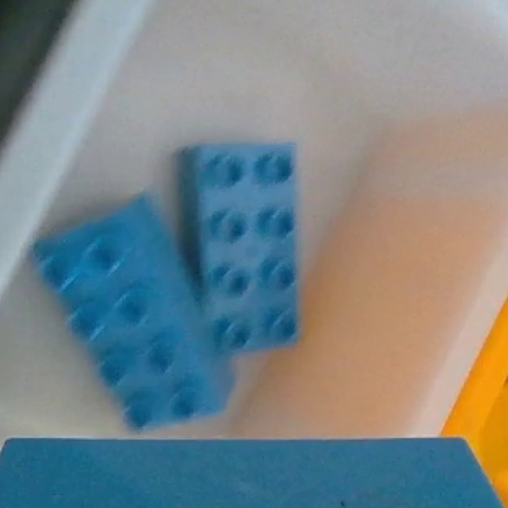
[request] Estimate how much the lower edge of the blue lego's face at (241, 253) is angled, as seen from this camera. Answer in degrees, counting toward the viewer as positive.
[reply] -6
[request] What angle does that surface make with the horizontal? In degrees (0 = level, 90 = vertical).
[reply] 2°
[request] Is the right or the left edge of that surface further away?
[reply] The right edge
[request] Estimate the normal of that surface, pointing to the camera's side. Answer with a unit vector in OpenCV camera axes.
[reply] (0.41, 0.09, -0.91)
